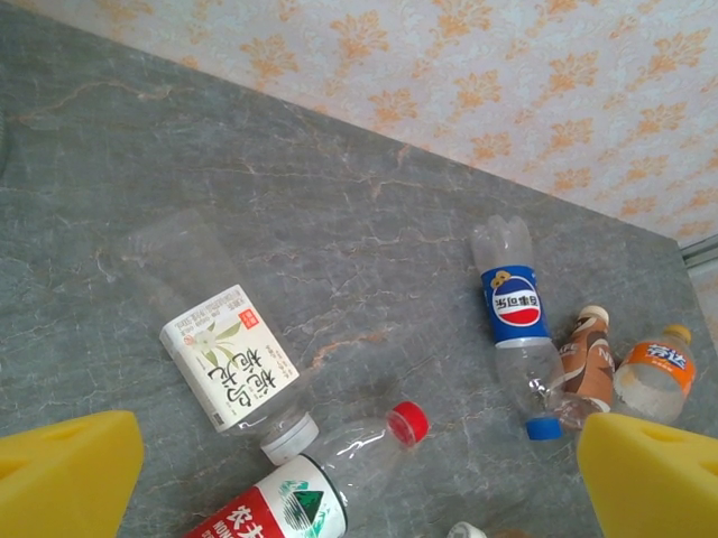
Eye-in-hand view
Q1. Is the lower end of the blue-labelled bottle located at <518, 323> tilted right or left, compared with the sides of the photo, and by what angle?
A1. right by 12 degrees

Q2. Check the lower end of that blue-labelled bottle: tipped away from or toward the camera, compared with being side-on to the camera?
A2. toward

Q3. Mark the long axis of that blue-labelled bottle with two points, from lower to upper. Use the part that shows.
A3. <542, 439> and <495, 215>

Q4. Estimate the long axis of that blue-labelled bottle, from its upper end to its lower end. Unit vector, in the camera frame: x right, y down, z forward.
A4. (0.10, 0.94, -0.31)

